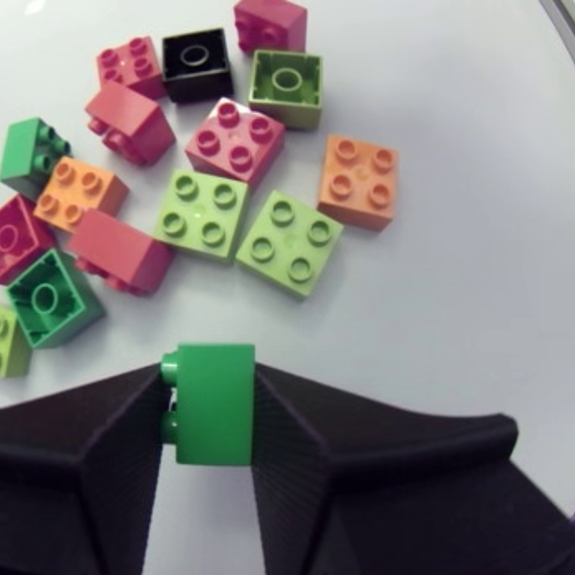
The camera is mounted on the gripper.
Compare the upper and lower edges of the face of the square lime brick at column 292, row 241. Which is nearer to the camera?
the lower edge

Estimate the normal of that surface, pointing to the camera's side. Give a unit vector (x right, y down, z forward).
[0.04, -0.15, -0.99]

